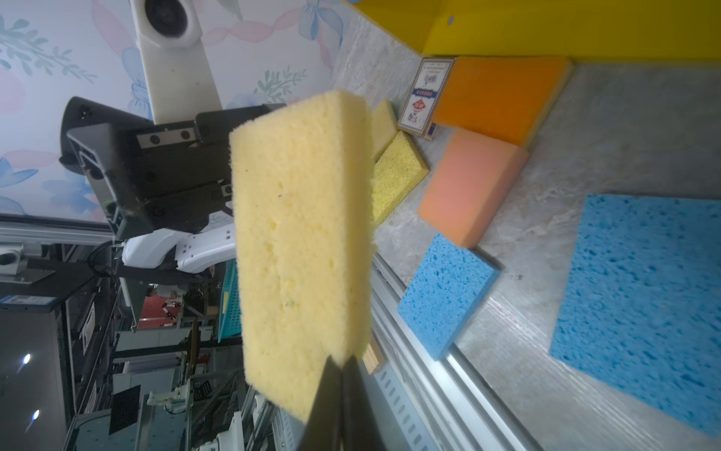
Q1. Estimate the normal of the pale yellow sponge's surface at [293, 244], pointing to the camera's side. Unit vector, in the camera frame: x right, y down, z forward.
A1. x=-0.51, y=0.03, z=-0.86

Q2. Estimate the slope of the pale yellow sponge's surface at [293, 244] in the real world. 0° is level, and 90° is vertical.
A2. 24°

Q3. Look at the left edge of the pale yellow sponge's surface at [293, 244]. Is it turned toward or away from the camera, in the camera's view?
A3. Away

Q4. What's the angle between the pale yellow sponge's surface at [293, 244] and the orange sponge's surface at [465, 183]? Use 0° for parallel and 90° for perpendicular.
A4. 24°

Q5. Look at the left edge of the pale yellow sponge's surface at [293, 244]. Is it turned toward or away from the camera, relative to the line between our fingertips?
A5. Away

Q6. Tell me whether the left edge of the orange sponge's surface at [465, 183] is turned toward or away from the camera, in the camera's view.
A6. Away

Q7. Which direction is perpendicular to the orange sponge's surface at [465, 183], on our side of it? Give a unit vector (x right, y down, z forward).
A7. x=-0.79, y=-0.12, z=-0.60

